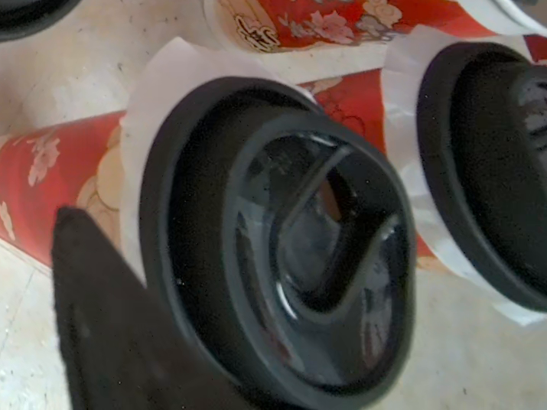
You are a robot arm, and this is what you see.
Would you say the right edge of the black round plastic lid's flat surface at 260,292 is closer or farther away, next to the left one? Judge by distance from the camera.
farther away
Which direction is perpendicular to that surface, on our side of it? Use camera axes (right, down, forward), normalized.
x=0.75, y=0.00, z=-0.66
